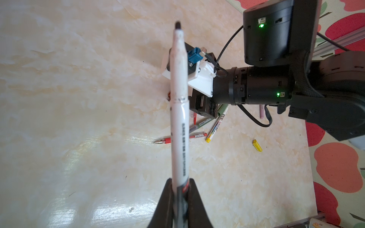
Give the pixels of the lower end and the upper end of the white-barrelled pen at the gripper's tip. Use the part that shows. (x=180, y=227) and (x=178, y=21)
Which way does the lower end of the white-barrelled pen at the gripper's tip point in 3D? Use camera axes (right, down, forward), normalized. (0.01, 0.97, 0.25)
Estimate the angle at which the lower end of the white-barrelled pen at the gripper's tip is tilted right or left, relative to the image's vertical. 1 deg right.
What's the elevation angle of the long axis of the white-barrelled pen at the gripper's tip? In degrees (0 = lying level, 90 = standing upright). 21 deg.
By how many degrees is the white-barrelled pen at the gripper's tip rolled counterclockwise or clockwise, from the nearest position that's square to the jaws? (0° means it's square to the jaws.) 1 deg counterclockwise.
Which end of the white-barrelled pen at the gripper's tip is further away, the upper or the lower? The lower end.
